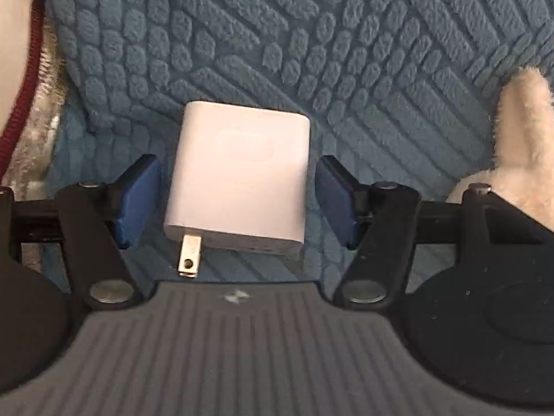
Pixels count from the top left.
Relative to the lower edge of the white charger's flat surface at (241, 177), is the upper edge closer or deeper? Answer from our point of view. Deeper
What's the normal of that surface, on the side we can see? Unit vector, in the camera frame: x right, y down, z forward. [0.18, -0.27, -0.95]
